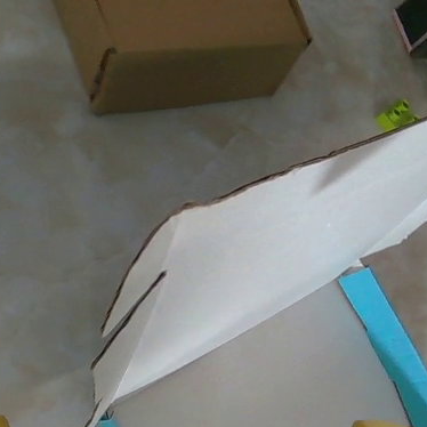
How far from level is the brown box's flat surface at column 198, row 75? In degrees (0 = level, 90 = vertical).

82 degrees.

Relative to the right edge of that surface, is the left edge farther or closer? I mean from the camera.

Closer.

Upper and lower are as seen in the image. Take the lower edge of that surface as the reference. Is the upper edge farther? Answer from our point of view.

No.

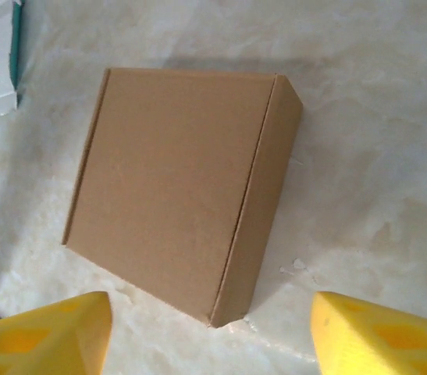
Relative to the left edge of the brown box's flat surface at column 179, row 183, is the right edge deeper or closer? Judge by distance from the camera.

Closer.

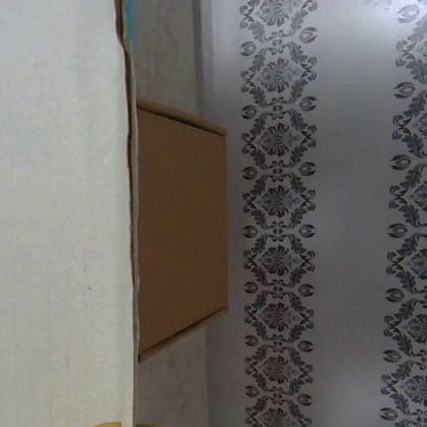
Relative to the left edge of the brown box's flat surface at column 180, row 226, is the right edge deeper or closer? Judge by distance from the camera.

Deeper.

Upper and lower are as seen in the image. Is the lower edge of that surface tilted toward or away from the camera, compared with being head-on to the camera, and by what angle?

Toward the camera by 2 degrees.

